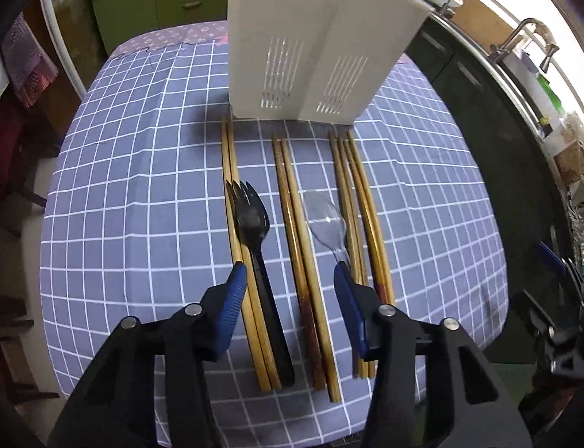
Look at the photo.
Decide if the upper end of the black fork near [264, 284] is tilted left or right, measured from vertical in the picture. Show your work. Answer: Ends: upper [244, 178]; lower [289, 386]
Result: left
